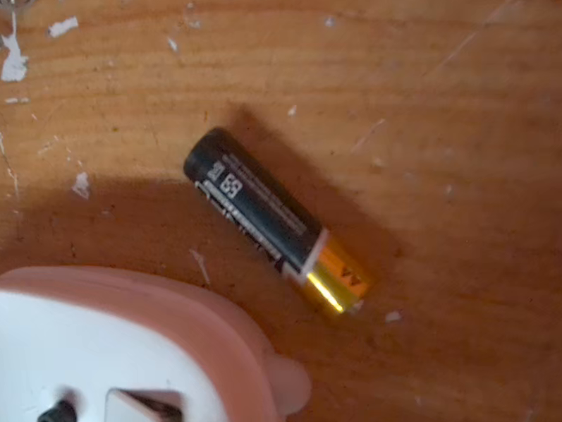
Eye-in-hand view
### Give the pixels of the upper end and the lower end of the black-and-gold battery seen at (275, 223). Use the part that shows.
(198, 141) and (356, 308)

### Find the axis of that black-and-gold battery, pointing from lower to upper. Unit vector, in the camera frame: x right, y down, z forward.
x=-0.70, y=-0.70, z=0.16

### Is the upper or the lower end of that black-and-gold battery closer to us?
The lower end

